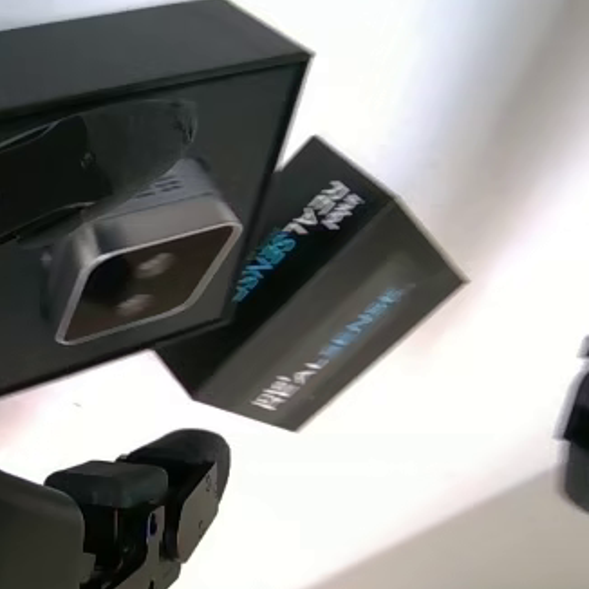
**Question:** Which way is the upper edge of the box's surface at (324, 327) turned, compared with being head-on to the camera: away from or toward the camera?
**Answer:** toward

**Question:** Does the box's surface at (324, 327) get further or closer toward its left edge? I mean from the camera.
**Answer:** closer

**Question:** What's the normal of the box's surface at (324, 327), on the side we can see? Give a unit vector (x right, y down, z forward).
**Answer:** (0.60, 0.64, -0.48)

